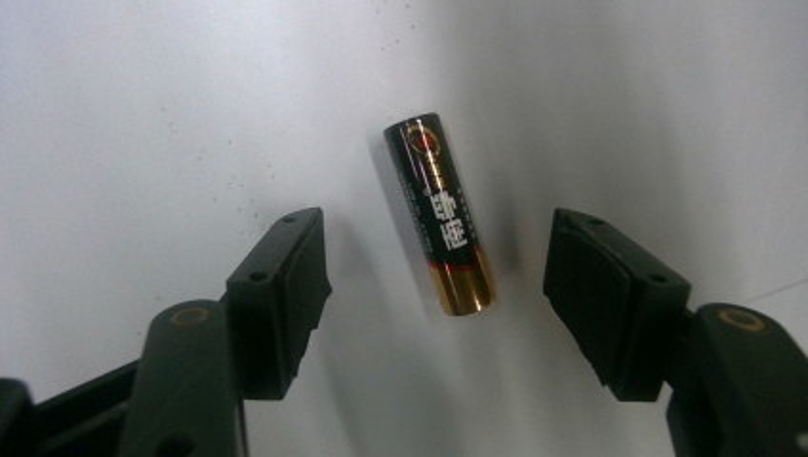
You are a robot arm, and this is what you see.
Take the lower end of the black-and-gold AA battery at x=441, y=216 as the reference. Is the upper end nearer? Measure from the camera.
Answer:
Yes
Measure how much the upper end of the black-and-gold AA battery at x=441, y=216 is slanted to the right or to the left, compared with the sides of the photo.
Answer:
Left by 20°
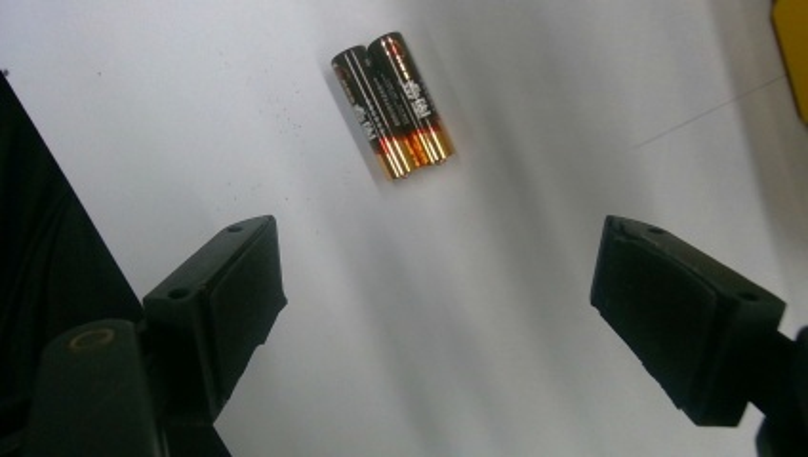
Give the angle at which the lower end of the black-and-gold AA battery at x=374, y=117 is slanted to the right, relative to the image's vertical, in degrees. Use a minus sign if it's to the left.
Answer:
27
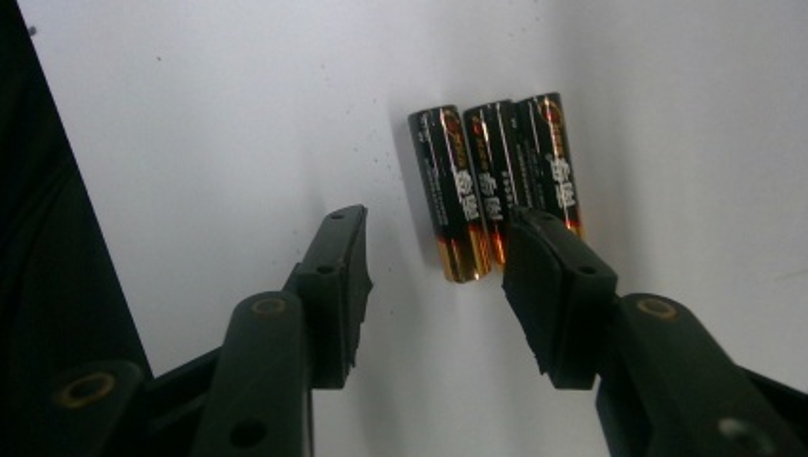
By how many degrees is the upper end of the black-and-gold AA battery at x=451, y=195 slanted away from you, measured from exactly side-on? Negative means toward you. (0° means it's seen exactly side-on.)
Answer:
-4
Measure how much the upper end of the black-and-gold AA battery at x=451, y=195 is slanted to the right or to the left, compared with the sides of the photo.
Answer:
Left by 13°
